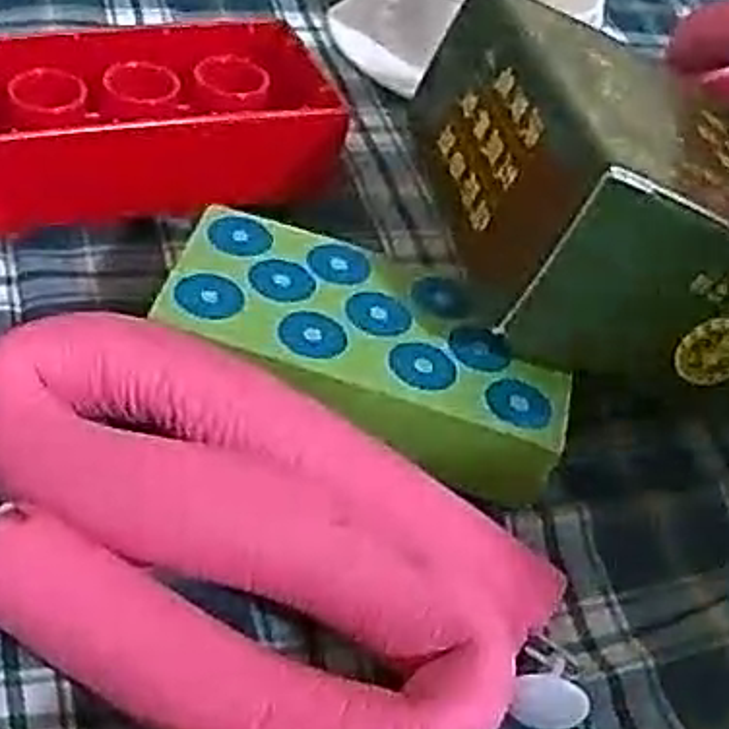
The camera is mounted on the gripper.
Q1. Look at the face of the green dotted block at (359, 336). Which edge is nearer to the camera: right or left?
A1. Left

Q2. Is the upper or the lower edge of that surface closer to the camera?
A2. Lower

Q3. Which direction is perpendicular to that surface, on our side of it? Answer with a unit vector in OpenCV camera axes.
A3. x=0.21, y=-0.70, z=-0.68

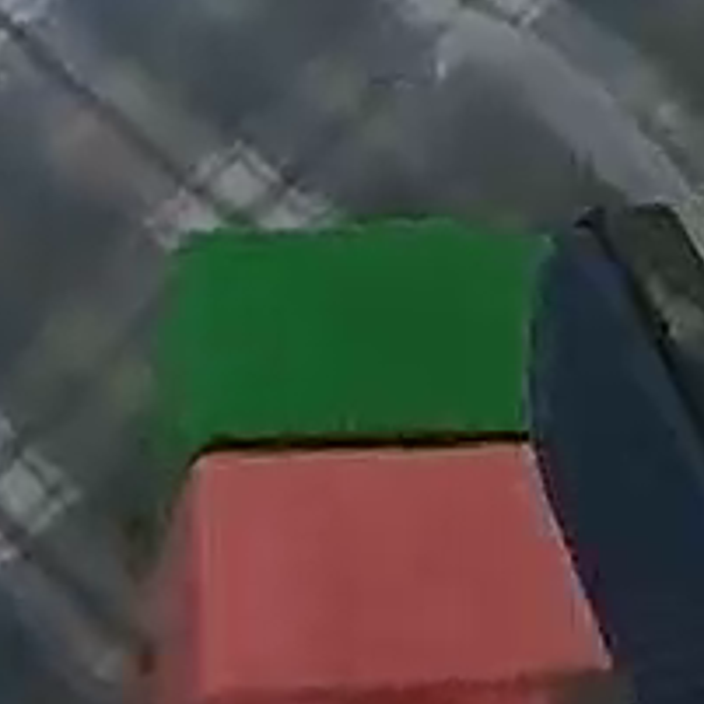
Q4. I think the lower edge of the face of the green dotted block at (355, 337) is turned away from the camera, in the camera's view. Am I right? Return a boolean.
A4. False

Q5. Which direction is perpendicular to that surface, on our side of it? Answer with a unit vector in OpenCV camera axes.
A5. x=0.17, y=-0.40, z=-0.90

